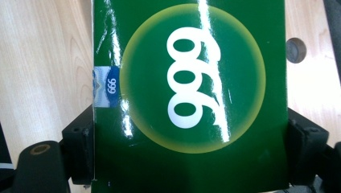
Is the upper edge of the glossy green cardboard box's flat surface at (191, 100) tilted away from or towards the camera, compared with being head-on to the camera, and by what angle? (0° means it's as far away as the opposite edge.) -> 4 degrees towards
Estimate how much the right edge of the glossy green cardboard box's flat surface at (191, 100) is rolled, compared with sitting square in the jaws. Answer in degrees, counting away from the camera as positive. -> 1
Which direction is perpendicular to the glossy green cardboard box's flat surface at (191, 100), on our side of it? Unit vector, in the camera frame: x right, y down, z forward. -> x=0.02, y=0.05, z=-1.00
